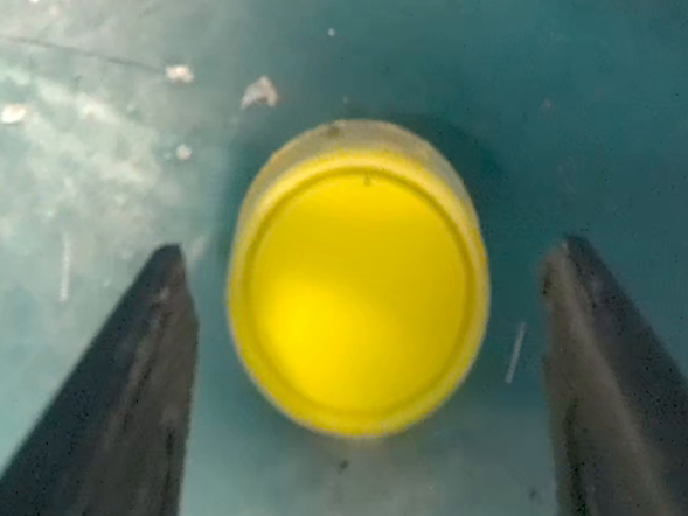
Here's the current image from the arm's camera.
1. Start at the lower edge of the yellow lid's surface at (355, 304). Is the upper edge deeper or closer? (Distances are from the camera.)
closer
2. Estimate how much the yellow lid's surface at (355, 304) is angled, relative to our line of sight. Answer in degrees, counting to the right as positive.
-1
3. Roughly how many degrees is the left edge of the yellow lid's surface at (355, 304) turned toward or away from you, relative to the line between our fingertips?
1 degree away from me
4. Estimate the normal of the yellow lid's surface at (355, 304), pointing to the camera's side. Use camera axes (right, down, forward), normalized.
(-0.02, 0.39, -0.92)
